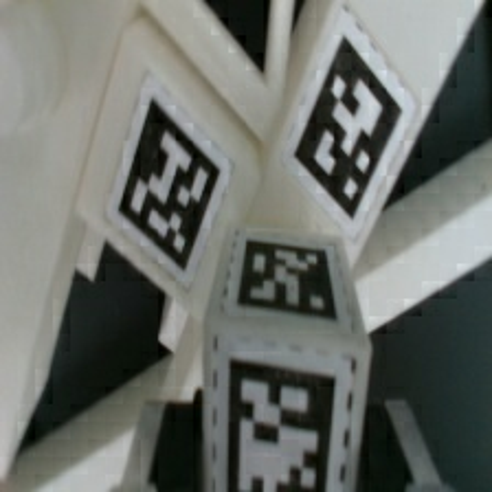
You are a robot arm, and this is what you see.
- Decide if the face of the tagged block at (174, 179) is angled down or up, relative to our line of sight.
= Down.
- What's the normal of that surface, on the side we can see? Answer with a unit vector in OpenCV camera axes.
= (0.05, 0.44, -0.90)
